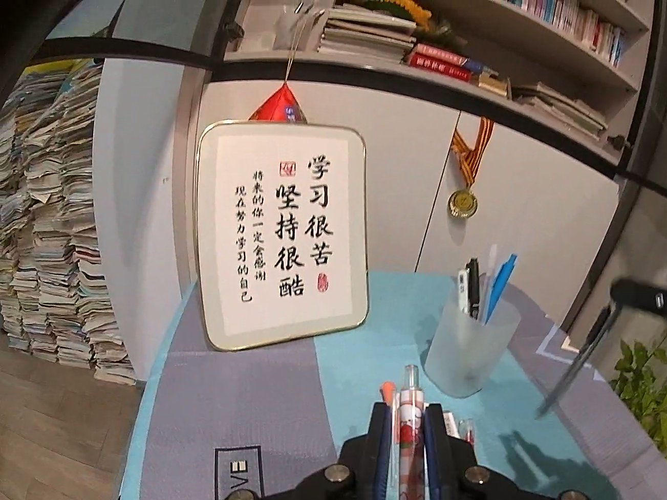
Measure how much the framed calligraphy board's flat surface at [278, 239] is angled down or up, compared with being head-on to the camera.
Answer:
up by 4 degrees
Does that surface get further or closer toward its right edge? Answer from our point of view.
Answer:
further
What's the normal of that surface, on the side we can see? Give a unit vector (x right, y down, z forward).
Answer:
x=0.38, y=-0.02, z=-0.92
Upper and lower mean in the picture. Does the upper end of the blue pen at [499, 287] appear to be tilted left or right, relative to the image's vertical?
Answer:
right
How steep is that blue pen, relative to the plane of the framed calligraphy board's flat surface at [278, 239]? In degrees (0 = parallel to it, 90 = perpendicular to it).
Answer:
14 degrees
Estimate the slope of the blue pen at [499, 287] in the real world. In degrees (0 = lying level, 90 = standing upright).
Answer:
70 degrees
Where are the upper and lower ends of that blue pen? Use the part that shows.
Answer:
[513, 253] and [484, 321]
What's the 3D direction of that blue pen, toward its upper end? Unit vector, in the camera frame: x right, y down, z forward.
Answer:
x=0.31, y=-0.94, z=-0.11
